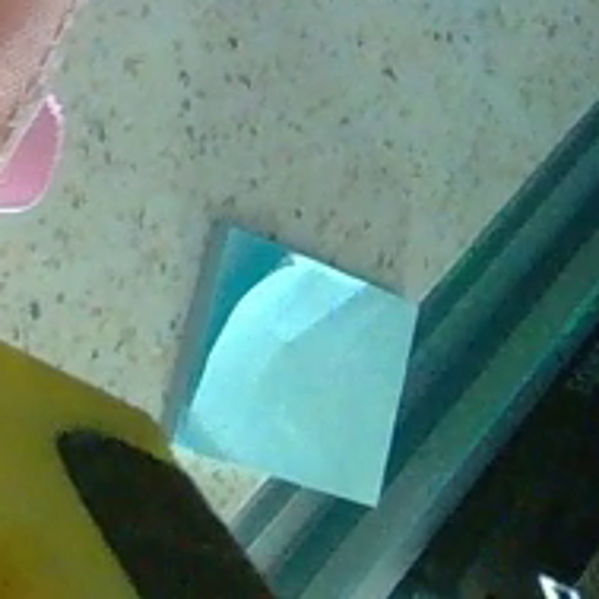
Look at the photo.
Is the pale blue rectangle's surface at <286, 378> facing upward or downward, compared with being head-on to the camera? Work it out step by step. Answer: Normal (right, down, forward): x=0.80, y=0.22, z=-0.56
Result: Downward
